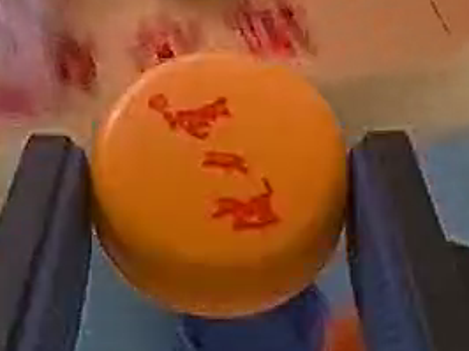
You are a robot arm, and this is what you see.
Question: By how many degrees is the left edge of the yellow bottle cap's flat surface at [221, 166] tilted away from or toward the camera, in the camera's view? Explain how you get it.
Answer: Normal (right, down, forward): [-0.01, -0.48, -0.88]
Result: Away from the camera by 2 deg

